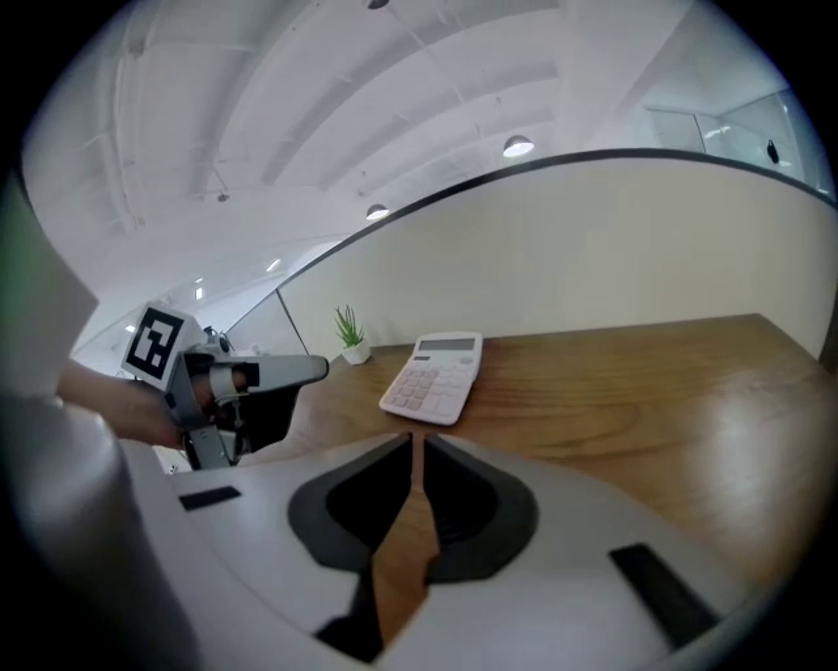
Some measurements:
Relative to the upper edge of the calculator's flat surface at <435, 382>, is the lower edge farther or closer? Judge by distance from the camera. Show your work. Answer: Normal (right, down, forward): [-0.41, -0.74, -0.53]
Result: Closer
